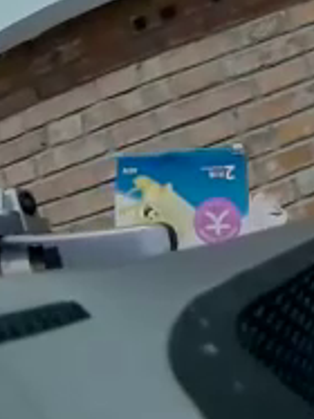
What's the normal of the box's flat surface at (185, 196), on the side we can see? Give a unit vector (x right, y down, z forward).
(-0.33, -0.03, -0.94)
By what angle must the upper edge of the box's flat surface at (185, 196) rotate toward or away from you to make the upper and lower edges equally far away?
turn it 3° toward me
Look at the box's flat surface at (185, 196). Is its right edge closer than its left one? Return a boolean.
true
